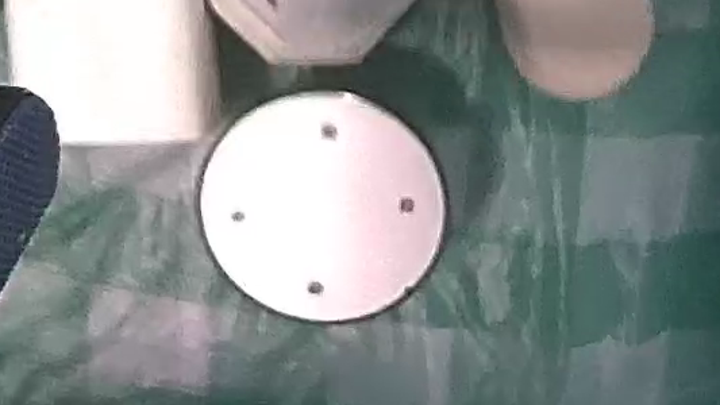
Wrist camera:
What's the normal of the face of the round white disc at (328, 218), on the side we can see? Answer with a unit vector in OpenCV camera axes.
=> (0.00, 0.26, -0.97)
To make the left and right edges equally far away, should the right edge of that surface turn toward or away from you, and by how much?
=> turn it away from me by 2°
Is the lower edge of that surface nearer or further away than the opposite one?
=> further away
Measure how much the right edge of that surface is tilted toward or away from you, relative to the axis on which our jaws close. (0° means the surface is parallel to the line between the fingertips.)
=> away by 2°
